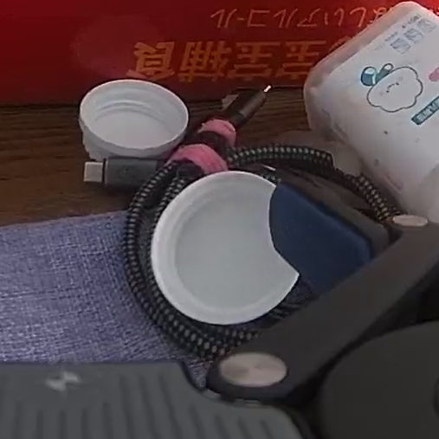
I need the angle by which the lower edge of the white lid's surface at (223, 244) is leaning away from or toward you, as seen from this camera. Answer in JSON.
{"direction": "toward", "degrees": 16}
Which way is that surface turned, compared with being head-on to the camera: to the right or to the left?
right
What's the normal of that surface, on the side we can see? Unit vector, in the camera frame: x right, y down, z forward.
x=0.19, y=-0.31, z=-0.93
